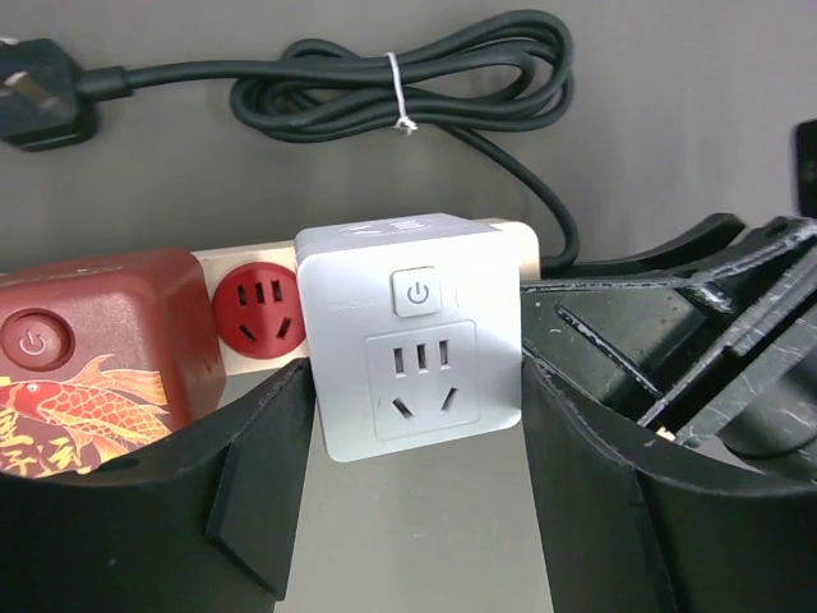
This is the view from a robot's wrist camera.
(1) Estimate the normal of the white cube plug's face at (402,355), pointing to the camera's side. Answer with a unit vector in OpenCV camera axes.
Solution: x=0.22, y=0.23, z=-0.95
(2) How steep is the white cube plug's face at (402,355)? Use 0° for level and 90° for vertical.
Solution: 12°
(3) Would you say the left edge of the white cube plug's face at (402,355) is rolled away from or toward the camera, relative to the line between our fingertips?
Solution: toward
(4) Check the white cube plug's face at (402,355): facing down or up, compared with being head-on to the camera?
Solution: down
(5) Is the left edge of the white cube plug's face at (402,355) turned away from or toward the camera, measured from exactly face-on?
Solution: toward
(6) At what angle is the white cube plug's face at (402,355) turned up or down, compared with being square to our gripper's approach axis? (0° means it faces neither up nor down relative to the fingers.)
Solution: 36° up
